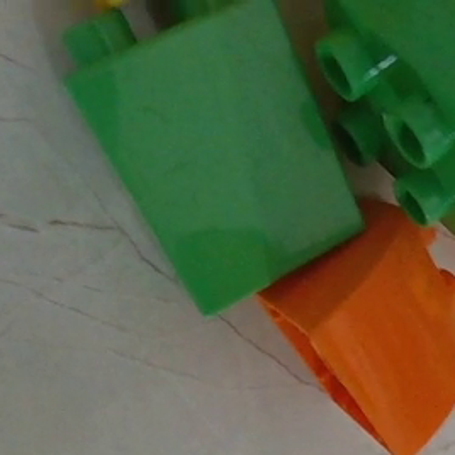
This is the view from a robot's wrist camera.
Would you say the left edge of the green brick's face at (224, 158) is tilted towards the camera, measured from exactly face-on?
Yes
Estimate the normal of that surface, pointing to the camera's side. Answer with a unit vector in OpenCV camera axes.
(0.22, 0.15, -0.96)
